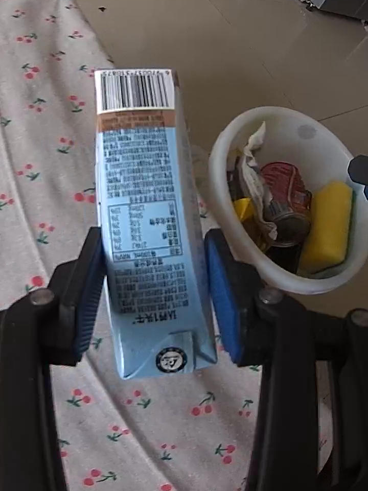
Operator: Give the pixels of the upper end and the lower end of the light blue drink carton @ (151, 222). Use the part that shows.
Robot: (136, 66) and (168, 376)
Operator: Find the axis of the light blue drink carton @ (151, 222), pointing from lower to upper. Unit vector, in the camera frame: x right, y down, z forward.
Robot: [-0.11, -0.99, -0.01]
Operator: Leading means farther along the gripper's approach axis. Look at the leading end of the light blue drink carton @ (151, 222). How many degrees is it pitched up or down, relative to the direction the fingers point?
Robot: up by 59°
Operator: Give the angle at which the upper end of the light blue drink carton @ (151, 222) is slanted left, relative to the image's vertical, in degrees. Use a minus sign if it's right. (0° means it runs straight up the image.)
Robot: 6
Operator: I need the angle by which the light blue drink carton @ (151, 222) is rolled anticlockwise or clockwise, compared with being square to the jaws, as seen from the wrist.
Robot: anticlockwise by 7°
